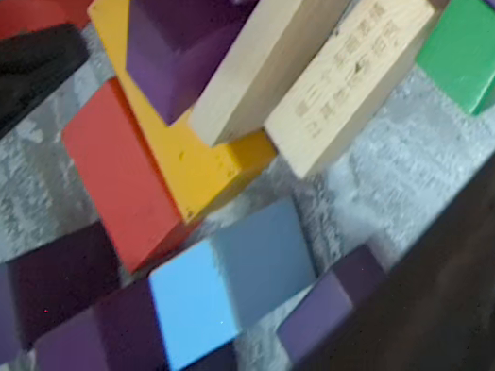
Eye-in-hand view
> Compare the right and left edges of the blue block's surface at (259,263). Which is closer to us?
The left edge
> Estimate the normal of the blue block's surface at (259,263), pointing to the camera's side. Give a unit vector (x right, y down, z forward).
[0.55, -0.29, -0.78]
